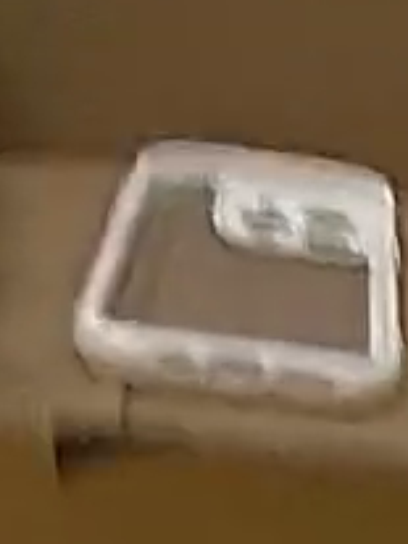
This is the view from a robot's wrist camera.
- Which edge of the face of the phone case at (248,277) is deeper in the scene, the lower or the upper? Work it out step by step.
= Normal (right, down, forward): (0.14, -0.92, -0.37)
Result: Upper.
